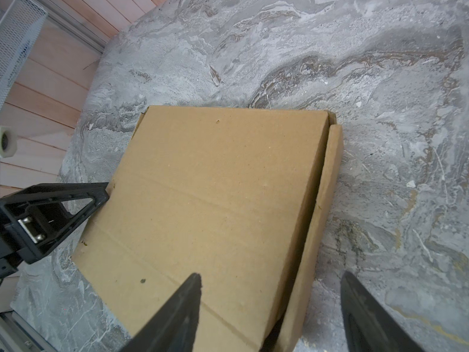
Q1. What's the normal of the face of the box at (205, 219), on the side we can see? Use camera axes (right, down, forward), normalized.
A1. [-0.59, -0.30, -0.75]

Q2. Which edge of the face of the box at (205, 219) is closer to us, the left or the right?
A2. the right edge

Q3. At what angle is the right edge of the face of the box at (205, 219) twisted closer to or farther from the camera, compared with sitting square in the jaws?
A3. closer to the camera by 27°

